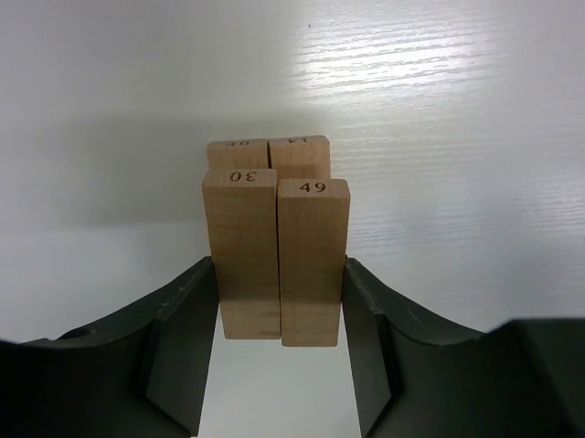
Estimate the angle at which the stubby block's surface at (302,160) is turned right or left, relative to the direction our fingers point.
Right by 8°.
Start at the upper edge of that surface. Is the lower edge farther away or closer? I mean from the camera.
Farther away.
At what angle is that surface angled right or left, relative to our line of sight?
Right by 9°.
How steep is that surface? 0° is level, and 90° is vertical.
5°.
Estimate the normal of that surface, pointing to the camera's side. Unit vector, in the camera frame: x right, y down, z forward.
[0.12, 0.35, -0.93]
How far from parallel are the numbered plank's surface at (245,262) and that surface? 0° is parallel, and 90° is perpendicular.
12°.
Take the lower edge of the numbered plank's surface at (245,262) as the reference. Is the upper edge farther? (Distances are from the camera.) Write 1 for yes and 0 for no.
0
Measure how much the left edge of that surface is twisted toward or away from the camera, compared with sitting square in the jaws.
Away by 1°.
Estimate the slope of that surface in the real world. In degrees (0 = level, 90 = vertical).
8°.
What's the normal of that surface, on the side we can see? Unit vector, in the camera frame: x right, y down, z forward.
[-0.01, 0.51, -0.86]
